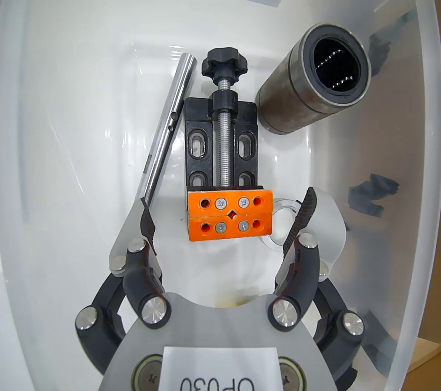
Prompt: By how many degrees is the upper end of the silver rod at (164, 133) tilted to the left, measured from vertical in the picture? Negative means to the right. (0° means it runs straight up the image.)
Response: -18

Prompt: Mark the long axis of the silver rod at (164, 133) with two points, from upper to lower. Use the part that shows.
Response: (190, 54) and (141, 205)

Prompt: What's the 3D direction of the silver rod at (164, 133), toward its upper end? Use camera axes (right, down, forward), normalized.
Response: x=0.31, y=-0.95, z=-0.08

